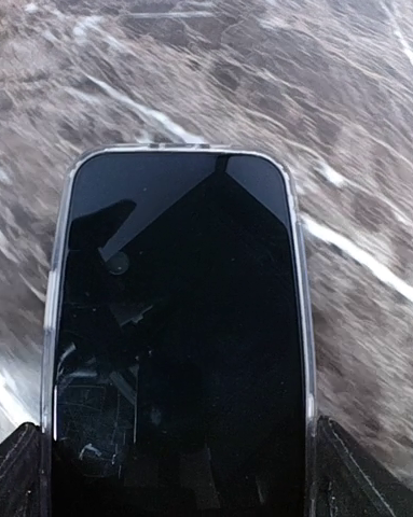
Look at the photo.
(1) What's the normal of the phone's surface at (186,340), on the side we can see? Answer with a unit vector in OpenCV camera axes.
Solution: [0.09, -0.36, -0.93]
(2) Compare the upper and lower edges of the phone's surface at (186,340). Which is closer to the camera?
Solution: lower
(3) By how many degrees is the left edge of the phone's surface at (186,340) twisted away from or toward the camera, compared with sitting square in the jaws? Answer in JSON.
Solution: {"direction": "toward", "degrees": 2}
